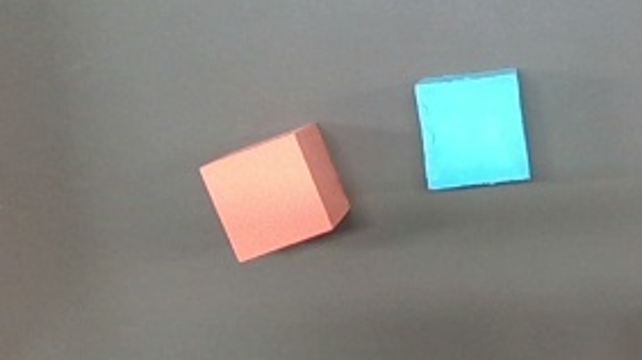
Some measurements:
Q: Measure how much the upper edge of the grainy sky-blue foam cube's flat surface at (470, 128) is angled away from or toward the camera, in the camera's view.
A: 7 degrees toward
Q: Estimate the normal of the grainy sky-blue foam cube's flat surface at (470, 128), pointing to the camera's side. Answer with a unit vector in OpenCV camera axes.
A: x=-0.18, y=0.17, z=-0.97
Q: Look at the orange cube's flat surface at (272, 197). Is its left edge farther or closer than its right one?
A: Farther
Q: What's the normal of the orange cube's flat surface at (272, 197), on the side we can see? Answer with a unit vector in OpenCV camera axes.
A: x=-0.18, y=0.12, z=-0.98
